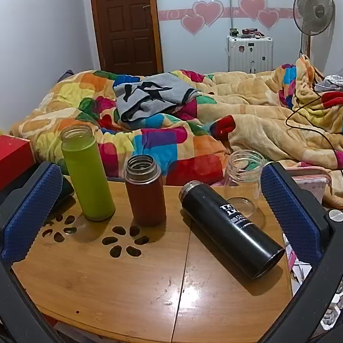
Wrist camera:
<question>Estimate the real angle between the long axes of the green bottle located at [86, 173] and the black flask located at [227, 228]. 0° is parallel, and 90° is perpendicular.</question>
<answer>88°</answer>
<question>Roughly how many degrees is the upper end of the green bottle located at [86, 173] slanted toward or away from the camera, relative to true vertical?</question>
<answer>Away from the camera by 2°</answer>
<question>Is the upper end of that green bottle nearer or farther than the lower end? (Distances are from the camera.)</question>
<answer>Nearer</answer>
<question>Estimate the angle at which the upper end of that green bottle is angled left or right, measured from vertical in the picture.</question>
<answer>Left by 15°</answer>
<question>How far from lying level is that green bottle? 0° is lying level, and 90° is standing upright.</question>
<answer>87°</answer>
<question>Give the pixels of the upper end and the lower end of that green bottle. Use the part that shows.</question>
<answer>[75, 125] and [100, 220]</answer>
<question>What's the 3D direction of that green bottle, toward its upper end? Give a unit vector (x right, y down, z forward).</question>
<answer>x=-0.05, y=-0.82, z=-0.57</answer>
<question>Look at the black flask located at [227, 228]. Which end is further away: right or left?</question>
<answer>The left end</answer>
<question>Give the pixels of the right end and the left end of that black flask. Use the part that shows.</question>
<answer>[271, 268] and [184, 185]</answer>
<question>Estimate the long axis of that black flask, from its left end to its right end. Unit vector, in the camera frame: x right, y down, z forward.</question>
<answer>x=0.48, y=0.51, z=-0.71</answer>
